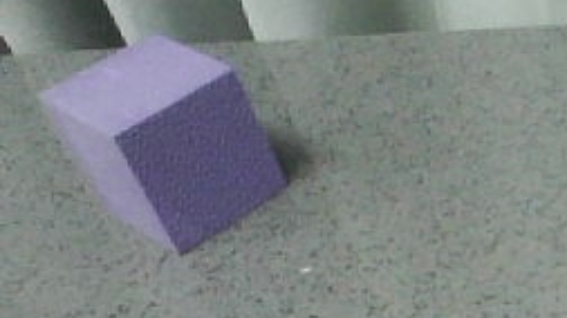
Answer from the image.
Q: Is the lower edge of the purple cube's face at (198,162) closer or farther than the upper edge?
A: Farther
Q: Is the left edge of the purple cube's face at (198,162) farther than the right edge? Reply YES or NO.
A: NO
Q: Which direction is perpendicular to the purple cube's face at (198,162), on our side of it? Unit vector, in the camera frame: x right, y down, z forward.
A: x=0.56, y=0.26, z=-0.79
